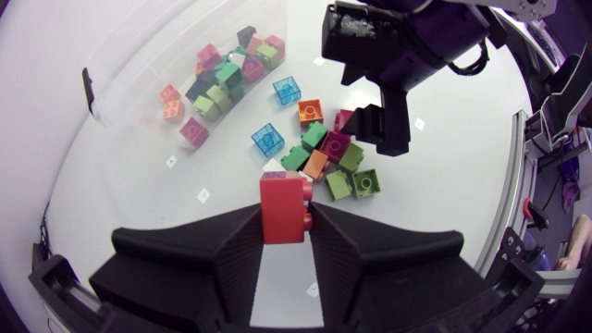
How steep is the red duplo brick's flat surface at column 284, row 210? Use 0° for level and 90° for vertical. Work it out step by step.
Normal (right, down, forward): (0.04, 0.13, -0.99)
Up: (-0.06, -0.24, -0.97)
Result: 22°

